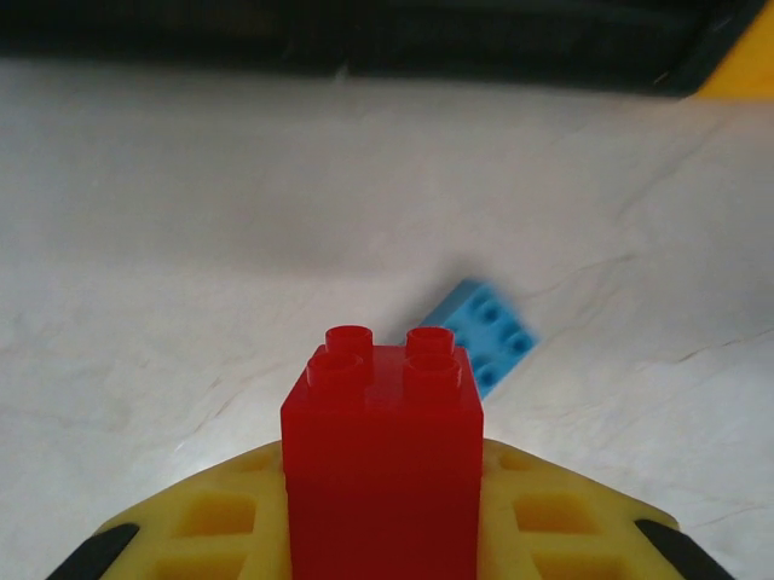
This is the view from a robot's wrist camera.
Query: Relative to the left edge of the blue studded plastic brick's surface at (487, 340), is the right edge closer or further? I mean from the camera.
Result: Further
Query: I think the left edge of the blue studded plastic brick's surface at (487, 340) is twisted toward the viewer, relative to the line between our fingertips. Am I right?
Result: Yes
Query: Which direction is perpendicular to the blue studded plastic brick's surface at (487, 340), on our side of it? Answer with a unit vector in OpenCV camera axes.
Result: (0.19, 0.05, -0.98)
